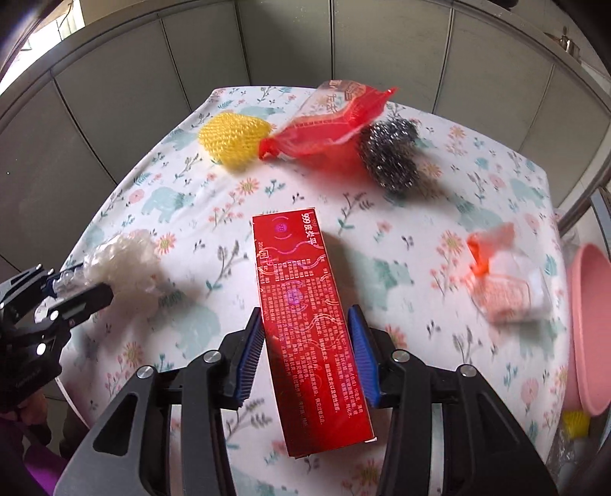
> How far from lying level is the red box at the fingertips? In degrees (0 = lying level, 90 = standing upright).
3°
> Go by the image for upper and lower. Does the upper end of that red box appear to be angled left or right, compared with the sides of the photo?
left
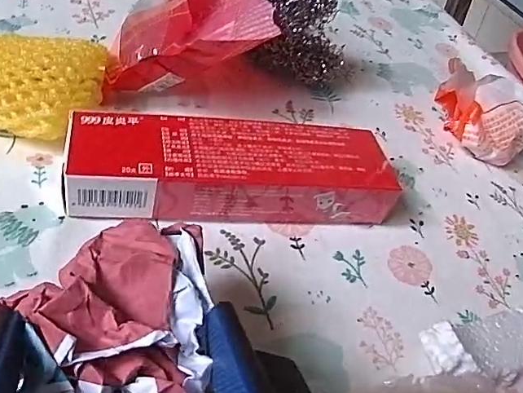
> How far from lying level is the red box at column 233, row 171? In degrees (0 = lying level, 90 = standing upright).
1°
